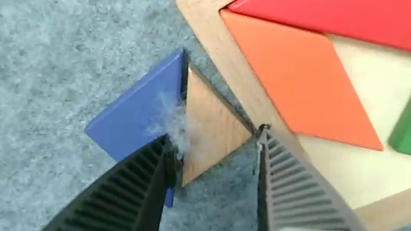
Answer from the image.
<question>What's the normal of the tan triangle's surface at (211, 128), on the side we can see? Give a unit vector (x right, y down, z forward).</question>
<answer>[0.00, 0.50, -0.87]</answer>
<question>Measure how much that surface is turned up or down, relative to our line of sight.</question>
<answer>down by 32 degrees</answer>
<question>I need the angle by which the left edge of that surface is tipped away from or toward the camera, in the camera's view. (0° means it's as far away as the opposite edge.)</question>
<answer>toward by 1 degree</answer>
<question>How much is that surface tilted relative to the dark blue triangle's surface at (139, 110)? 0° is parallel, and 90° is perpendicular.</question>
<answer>1 degree</answer>
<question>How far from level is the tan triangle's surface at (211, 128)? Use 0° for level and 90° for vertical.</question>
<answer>0 degrees</answer>
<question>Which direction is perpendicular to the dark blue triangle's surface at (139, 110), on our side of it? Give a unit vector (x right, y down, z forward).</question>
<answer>[0.00, 0.49, -0.87]</answer>
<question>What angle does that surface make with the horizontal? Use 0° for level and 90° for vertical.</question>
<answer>1 degree</answer>
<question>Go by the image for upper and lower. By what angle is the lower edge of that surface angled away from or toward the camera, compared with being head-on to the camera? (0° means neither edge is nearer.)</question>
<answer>away by 29 degrees</answer>
